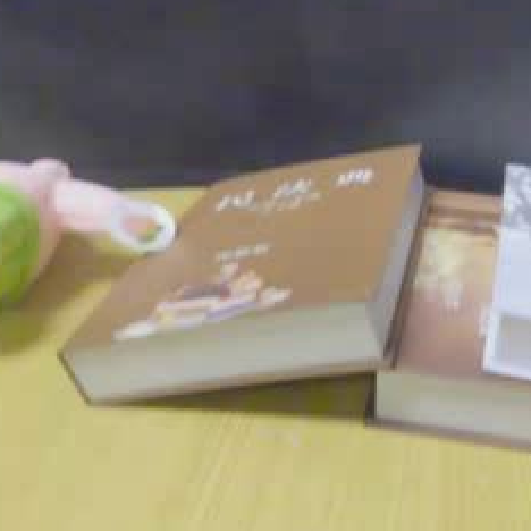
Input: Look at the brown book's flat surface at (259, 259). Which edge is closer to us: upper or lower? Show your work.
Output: Normal (right, down, forward): (-0.32, -0.87, -0.37)
Result: lower
